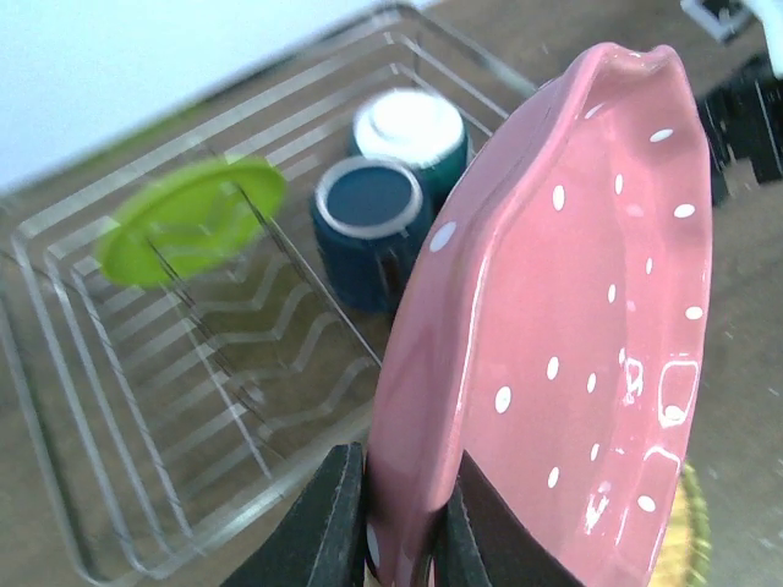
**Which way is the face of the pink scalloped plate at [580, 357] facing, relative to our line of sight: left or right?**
right

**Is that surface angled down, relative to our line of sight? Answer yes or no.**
yes

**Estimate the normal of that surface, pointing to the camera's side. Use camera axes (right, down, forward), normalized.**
x=0.69, y=0.11, z=-0.71

